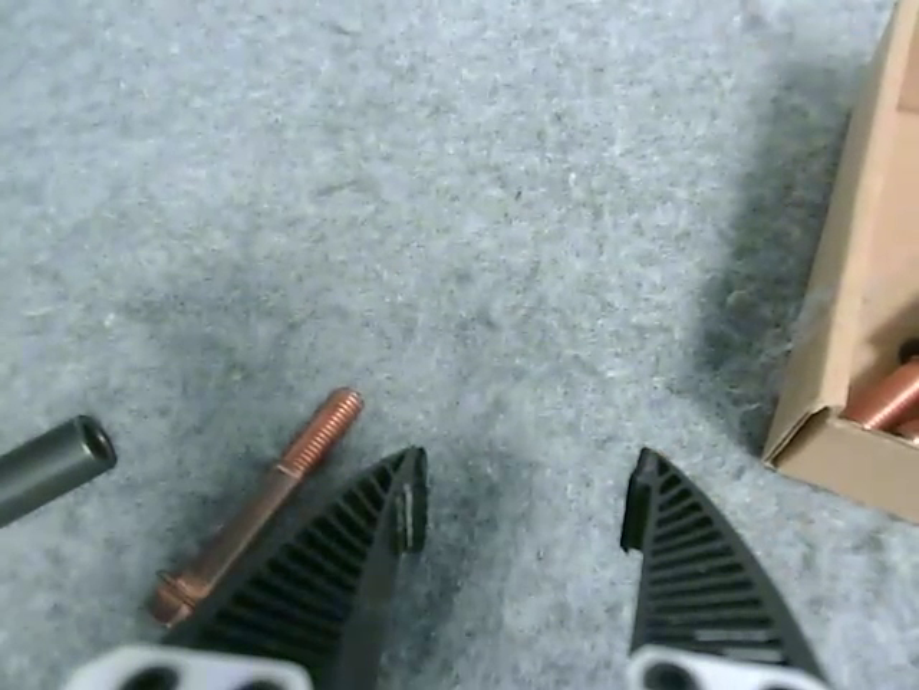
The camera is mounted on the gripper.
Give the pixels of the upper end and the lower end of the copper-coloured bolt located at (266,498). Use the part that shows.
(356,392) and (161,623)

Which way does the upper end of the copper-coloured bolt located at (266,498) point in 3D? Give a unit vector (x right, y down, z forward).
x=0.57, y=-0.72, z=0.39

